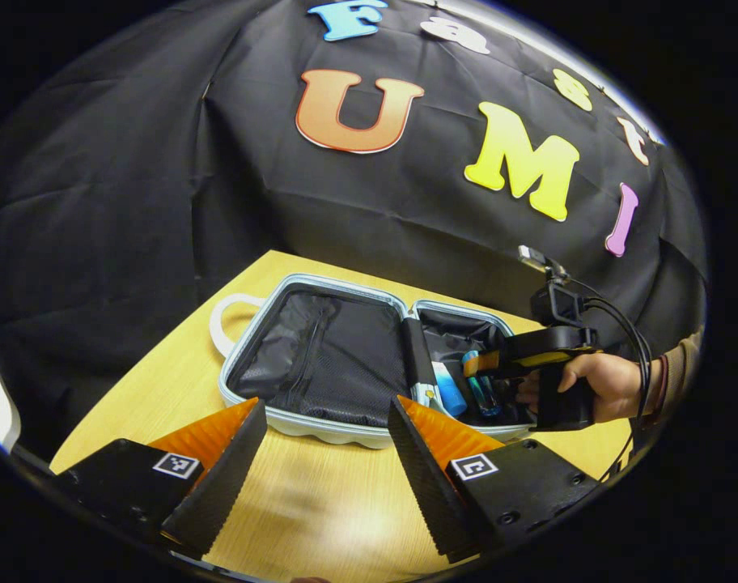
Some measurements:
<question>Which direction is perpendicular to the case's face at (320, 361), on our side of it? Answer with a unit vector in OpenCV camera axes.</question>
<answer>[0.30, -0.85, -0.42]</answer>
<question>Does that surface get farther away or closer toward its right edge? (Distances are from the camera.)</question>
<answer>farther away</answer>
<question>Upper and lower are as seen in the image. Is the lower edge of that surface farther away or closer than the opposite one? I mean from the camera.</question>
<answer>closer</answer>
